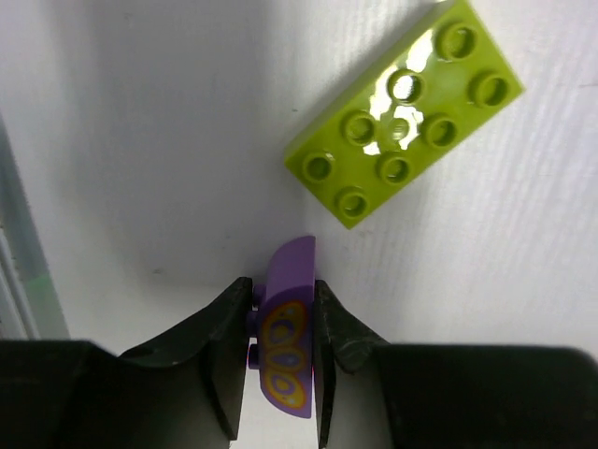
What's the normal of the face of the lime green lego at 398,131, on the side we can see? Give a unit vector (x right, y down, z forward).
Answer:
[-0.05, 0.46, -0.89]
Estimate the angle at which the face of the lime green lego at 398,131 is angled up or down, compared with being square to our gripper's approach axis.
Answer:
23 degrees up
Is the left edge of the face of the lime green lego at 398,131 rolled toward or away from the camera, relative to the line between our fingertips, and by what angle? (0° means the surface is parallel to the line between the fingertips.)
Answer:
3 degrees away
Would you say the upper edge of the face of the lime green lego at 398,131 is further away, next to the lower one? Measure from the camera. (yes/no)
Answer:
No
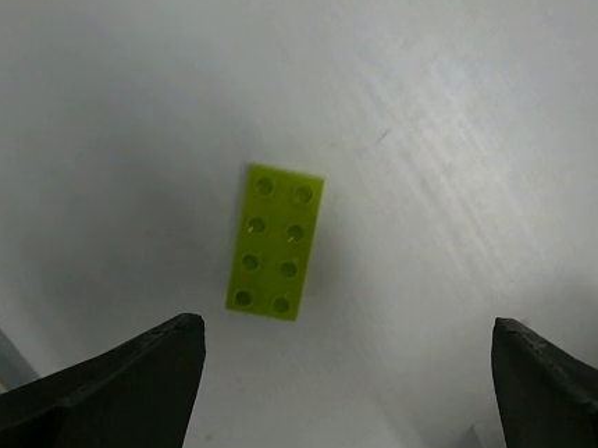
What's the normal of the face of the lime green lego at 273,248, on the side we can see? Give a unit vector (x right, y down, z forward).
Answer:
[0.02, 0.15, -0.99]
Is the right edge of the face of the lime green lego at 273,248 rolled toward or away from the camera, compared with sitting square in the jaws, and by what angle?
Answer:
9 degrees away
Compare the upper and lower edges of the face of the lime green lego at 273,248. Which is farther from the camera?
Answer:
Lower
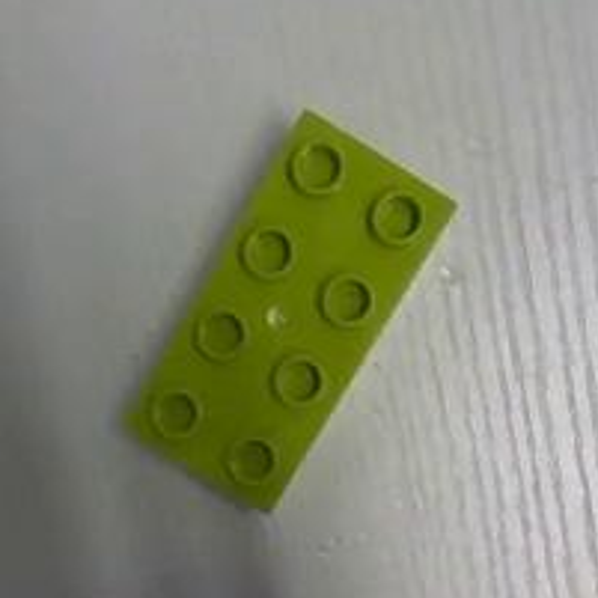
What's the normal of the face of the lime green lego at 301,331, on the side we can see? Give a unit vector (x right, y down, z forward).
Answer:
[-0.07, -0.05, -1.00]
